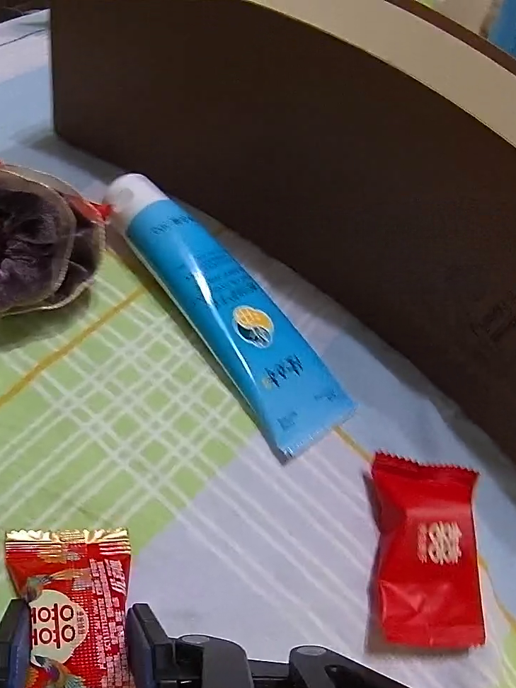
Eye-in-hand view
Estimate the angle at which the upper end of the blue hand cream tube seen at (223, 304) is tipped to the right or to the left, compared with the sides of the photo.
39 deg to the left
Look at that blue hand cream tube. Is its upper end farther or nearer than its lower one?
farther
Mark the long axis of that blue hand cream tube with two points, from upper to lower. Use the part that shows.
(114, 181) and (321, 437)
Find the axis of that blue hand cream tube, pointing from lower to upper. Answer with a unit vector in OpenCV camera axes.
[-0.60, -0.79, 0.14]
